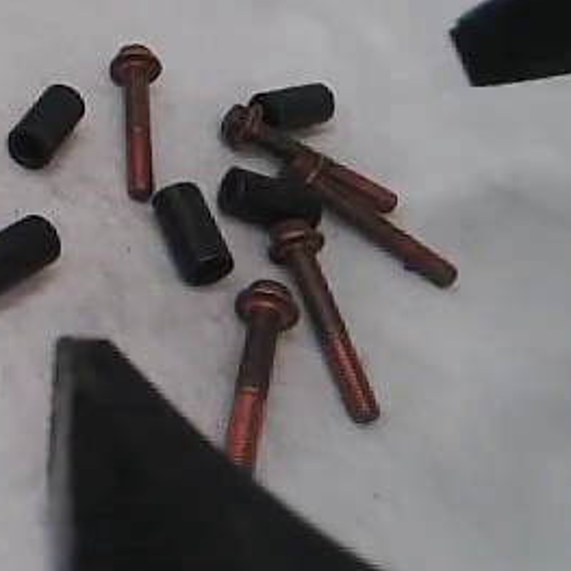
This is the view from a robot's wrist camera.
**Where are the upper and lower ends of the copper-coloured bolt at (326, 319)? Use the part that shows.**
(287, 222) and (368, 422)

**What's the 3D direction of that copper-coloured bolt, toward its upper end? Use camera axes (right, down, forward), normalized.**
(-0.28, -0.82, 0.50)

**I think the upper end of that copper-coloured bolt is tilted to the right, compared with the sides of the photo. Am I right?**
No.

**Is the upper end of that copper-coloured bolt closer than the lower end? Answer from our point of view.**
No.

